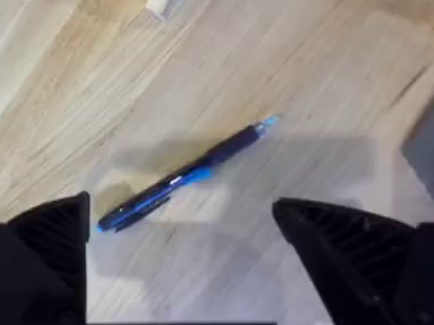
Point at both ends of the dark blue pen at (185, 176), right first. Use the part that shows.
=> (278, 116) and (100, 231)
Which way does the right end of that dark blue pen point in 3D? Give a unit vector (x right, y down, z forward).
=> x=0.83, y=-0.55, z=0.07
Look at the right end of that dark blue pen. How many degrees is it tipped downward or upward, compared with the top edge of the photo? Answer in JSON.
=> {"direction": "up", "degrees": 33}
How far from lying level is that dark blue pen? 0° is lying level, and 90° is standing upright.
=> 1°
